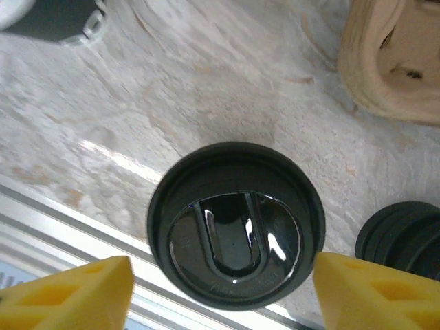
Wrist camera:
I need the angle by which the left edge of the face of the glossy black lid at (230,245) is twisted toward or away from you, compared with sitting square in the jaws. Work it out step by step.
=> Normal (right, down, forward): x=-0.07, y=0.29, z=-0.96
Line between the fingertips: x=1.00, y=-0.02, z=-0.01
Result: away from me by 4 degrees
